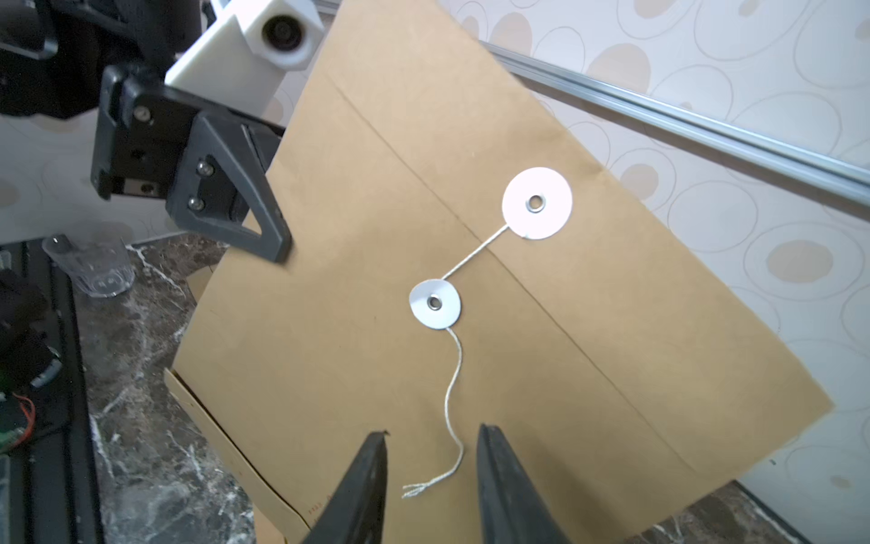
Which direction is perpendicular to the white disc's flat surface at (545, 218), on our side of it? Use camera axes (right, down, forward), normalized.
(-0.32, 0.23, -0.92)

